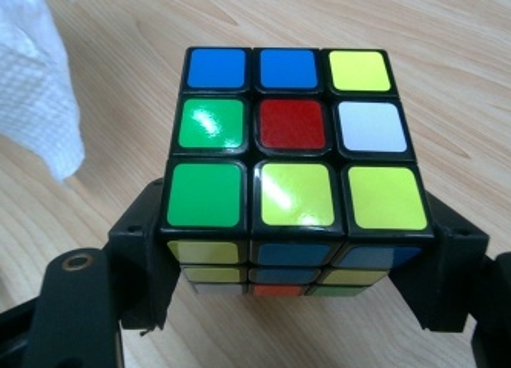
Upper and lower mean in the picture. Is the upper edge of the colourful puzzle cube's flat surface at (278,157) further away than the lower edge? yes
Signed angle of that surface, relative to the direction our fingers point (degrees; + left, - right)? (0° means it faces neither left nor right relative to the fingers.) 0
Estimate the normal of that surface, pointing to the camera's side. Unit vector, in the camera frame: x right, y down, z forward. x=0.03, y=-0.23, z=-0.97
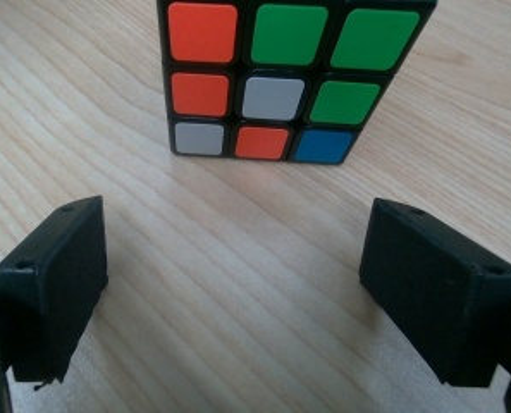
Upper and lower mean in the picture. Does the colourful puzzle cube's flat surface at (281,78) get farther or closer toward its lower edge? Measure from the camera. farther
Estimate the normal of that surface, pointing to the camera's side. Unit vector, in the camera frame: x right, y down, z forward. x=0.00, y=0.88, z=-0.48
